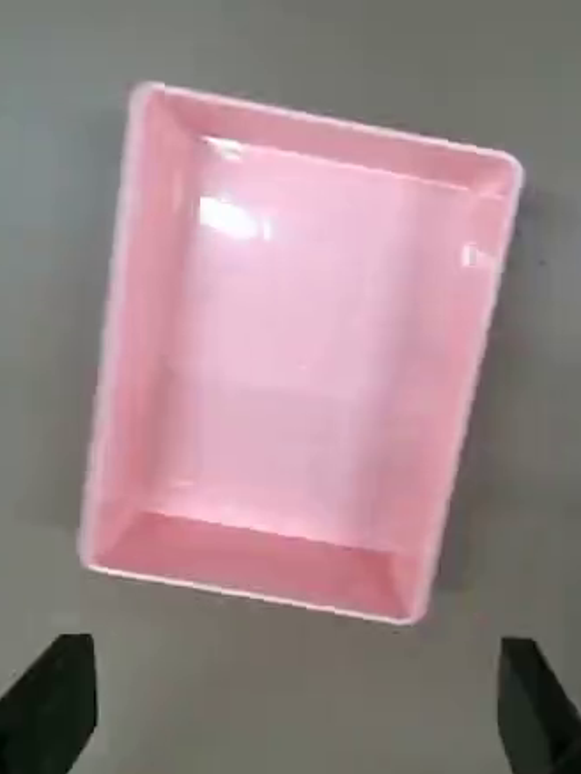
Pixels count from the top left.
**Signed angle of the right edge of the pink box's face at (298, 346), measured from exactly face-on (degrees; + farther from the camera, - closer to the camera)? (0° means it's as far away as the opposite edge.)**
-5

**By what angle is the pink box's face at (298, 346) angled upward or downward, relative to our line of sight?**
Downward by 6°.

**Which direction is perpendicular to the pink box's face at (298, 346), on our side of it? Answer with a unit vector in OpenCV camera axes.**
[-0.10, 0.17, -0.98]

